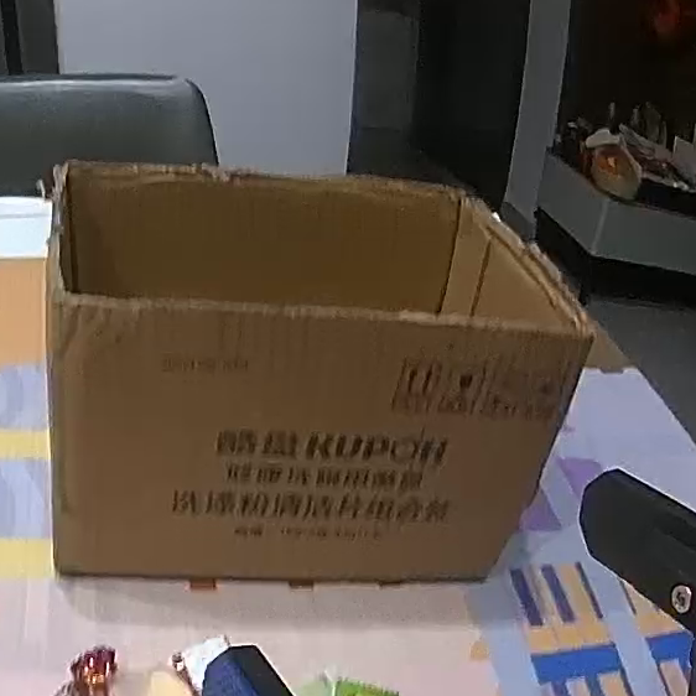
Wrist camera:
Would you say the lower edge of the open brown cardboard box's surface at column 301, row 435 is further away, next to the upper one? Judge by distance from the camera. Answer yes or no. yes
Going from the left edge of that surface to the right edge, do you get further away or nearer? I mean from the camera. further away
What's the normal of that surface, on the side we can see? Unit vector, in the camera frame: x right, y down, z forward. [0.23, 0.56, -0.79]
